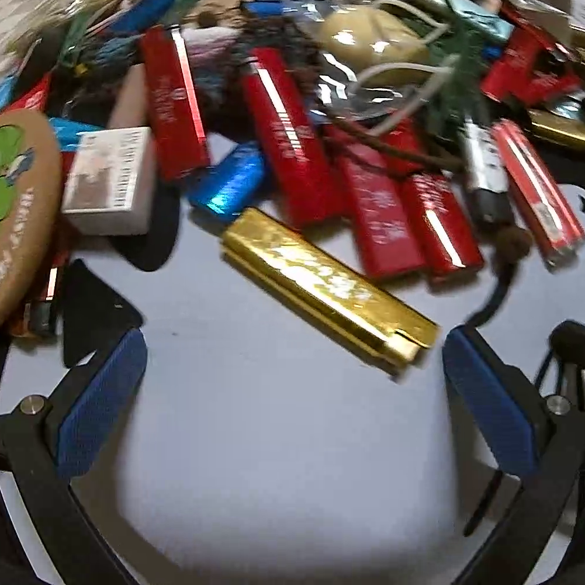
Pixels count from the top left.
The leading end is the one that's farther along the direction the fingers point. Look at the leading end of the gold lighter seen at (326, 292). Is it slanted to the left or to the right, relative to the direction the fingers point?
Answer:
to the left
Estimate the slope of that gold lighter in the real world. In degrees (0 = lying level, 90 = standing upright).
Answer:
0 degrees
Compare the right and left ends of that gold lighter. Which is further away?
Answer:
the left end
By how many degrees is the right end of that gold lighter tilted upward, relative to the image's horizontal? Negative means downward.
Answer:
-36
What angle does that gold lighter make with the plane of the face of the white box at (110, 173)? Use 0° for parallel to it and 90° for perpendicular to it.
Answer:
6 degrees
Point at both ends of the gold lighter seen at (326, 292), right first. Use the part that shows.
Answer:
(423, 360) and (230, 221)
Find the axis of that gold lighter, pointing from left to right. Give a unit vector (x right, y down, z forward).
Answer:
[0.78, 0.59, -0.21]
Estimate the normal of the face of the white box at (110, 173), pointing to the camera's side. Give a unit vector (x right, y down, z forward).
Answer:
[0.08, -0.26, -0.96]
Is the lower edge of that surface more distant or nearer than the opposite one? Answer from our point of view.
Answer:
nearer
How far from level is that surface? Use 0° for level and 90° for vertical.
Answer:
6 degrees
